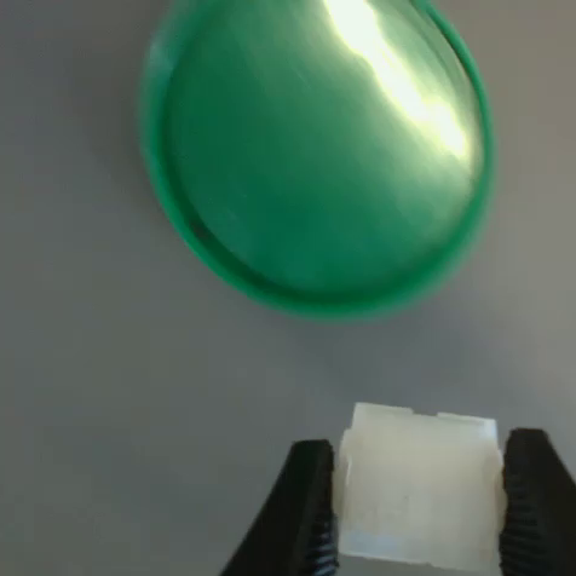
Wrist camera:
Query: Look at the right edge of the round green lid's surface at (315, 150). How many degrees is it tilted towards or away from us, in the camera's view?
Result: 5 deg towards
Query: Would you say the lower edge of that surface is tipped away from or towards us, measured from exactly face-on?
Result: Away
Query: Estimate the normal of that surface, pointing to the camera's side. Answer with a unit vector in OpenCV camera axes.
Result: [-0.12, 0.36, -0.93]
